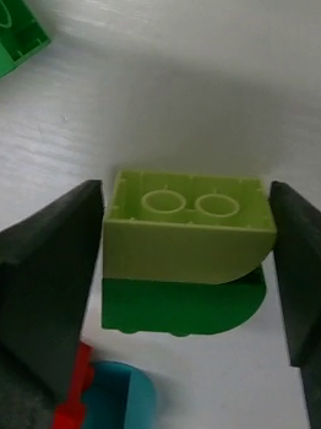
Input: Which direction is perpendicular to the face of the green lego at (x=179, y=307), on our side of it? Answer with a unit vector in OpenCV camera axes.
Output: x=-0.08, y=0.48, z=-0.87
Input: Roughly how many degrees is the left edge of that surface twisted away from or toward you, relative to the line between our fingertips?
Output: 0°
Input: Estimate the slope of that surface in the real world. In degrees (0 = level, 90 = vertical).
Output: 3°
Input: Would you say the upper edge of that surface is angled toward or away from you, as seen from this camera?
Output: toward
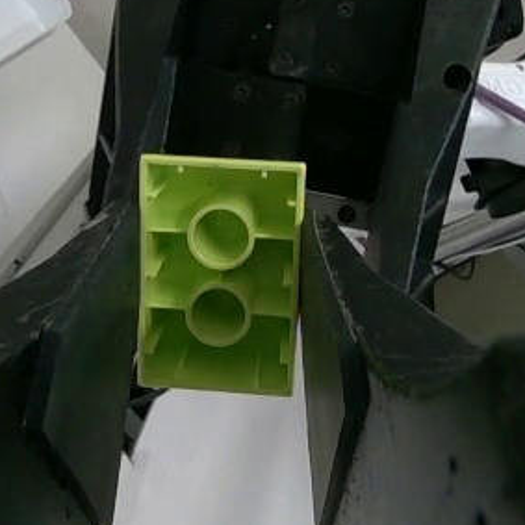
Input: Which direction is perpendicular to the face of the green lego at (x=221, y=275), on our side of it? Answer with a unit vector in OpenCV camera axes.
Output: x=-0.06, y=0.17, z=-0.98
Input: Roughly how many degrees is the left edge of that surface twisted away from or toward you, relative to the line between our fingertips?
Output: away by 4°
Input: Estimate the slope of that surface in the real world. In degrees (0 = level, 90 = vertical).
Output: 70°
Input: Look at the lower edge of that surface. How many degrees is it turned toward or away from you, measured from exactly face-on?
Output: away by 11°
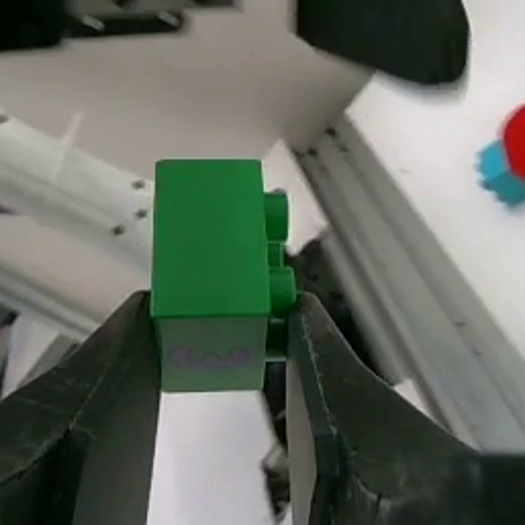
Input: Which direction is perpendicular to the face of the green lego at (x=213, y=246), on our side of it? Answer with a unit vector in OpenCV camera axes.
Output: x=0.03, y=-0.50, z=-0.87
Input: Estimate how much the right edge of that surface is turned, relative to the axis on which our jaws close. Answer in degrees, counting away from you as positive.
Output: 1
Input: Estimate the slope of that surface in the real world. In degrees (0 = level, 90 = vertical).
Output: 53°
